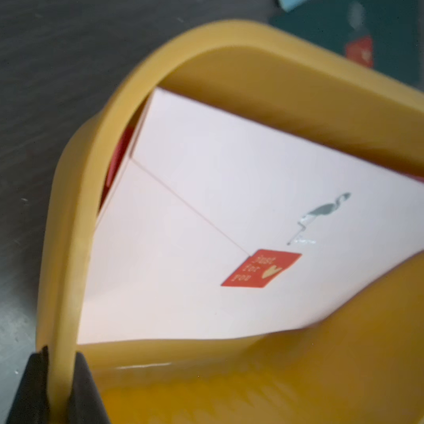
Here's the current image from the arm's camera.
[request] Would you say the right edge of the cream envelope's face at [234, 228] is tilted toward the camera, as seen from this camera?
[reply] no
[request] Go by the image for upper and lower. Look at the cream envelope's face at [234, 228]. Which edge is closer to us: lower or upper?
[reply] upper
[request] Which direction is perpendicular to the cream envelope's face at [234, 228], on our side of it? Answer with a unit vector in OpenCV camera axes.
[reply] x=0.59, y=0.53, z=-0.61
